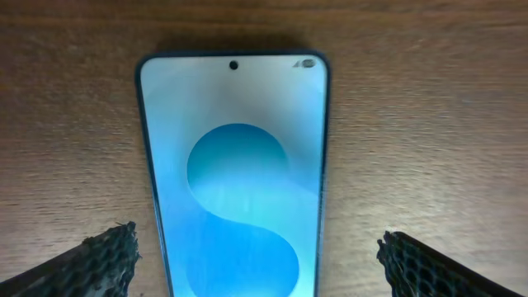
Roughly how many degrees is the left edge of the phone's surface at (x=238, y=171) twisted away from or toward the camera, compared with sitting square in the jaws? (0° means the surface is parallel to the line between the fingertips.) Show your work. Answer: Normal (right, down, forward): (0.05, 0.30, -0.95)
Line between the fingertips: (1.00, 0.01, 0.00)
Result: 3° toward.
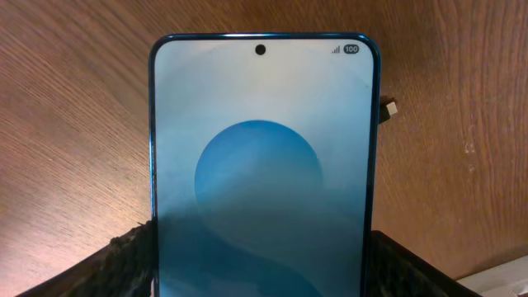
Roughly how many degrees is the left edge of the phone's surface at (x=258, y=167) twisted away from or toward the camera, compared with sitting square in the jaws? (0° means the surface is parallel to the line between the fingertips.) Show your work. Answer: Normal (right, down, forward): (-0.02, 0.21, -0.98)
Line between the fingertips: (1.00, 0.01, 0.00)
Result: 1° away.
